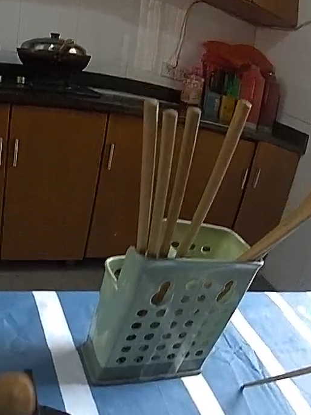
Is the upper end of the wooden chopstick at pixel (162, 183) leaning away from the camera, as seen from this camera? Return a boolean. False
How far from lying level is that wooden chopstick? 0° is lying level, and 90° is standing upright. 59°
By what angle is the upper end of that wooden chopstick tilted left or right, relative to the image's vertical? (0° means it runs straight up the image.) 7° right
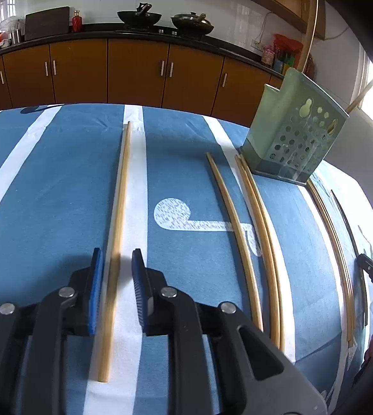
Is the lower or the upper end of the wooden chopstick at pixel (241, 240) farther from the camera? Upper
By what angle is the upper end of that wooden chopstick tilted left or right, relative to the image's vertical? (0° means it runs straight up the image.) 16° left
